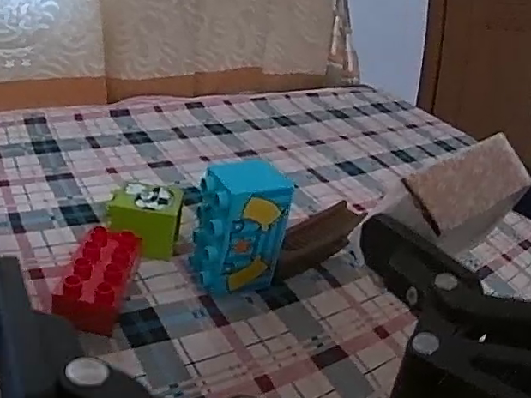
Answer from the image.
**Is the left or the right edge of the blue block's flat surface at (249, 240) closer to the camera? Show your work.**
Normal (right, down, forward): x=0.47, y=0.48, z=-0.74
Result: The left edge

